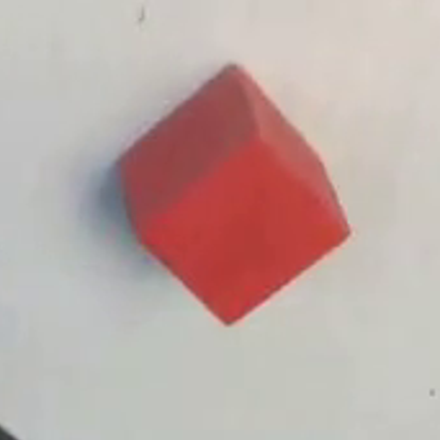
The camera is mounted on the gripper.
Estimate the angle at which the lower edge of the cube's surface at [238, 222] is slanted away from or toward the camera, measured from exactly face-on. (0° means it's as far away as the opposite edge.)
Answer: 30 degrees away from the camera.
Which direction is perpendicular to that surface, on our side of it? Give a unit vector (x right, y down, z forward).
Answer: (0.14, 0.50, -0.86)
